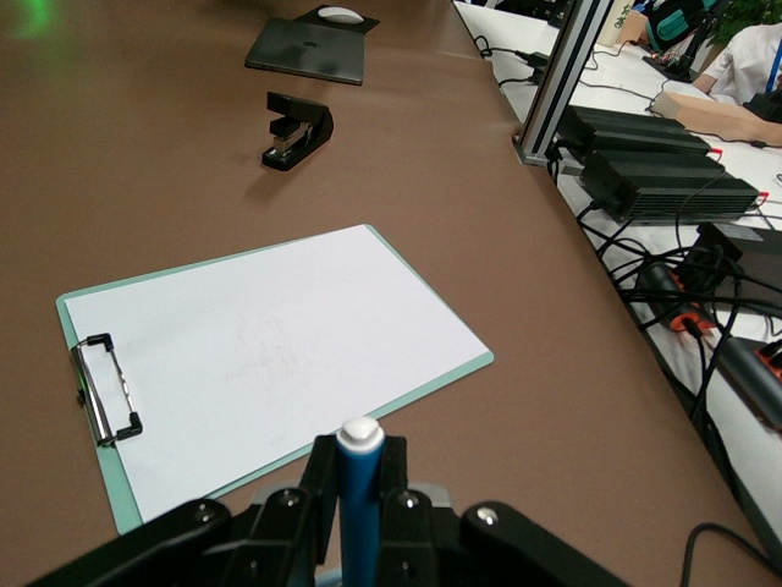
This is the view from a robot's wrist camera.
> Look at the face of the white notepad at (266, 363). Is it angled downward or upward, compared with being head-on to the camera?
Upward.
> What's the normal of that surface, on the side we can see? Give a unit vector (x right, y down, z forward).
[0.19, -0.73, -0.66]
